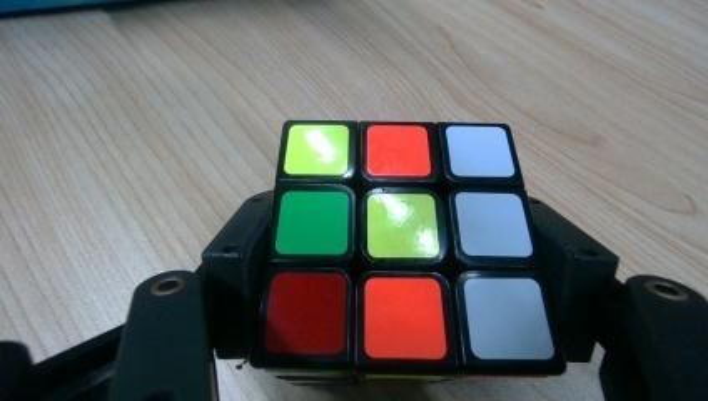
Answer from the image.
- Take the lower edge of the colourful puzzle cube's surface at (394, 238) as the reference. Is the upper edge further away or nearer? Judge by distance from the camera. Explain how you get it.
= Normal (right, down, forward): [-0.01, -0.47, -0.88]
Result: Further away.
